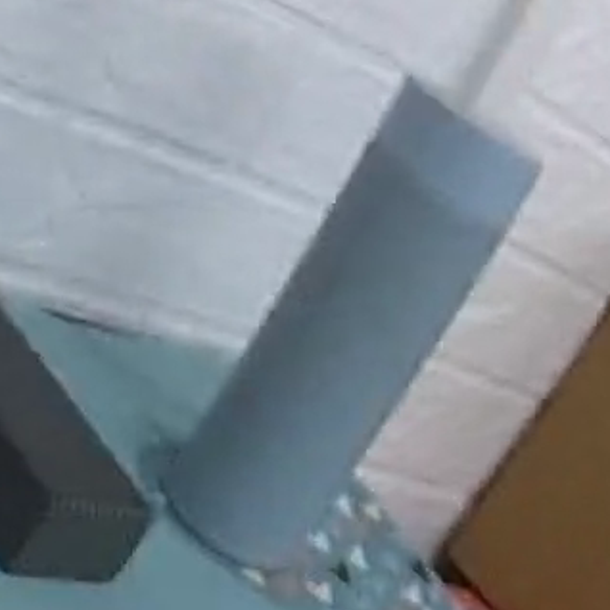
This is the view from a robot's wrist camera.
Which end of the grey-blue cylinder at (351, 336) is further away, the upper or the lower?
Lower

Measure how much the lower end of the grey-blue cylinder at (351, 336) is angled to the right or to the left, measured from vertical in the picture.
31° left

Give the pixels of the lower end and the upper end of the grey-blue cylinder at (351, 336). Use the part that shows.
(216, 549) and (476, 119)

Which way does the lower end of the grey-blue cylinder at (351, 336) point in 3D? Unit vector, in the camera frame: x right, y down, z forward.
x=-0.51, y=0.83, z=0.24

